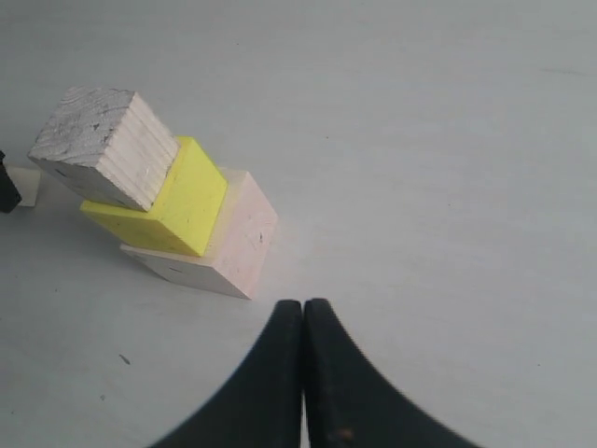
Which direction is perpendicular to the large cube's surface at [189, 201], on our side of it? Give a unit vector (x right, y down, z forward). (0.92, 0.16, -0.35)
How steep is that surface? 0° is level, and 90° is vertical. 90°
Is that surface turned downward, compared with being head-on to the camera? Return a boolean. true
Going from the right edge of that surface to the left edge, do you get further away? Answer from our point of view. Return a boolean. false
